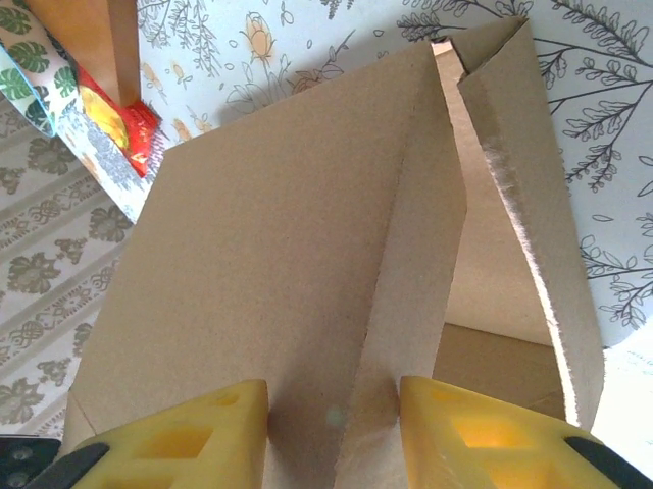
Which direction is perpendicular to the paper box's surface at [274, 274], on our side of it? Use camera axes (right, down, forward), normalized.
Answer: x=-0.69, y=-0.34, z=-0.65
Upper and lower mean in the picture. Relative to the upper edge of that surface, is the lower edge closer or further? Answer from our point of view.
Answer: Closer
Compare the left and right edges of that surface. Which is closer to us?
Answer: Right
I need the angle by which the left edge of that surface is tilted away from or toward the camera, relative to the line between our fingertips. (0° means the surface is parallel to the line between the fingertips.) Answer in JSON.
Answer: {"direction": "away", "degrees": 42}
